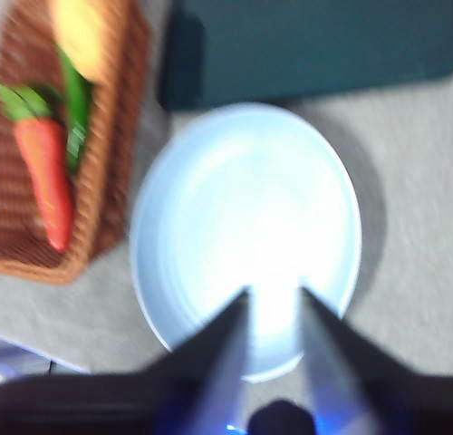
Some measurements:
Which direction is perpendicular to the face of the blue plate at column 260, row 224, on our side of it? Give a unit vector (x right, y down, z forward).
(-0.59, -0.10, -0.80)
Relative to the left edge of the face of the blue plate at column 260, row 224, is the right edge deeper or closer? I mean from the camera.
closer
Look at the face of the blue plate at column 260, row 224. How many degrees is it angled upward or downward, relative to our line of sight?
6 degrees up
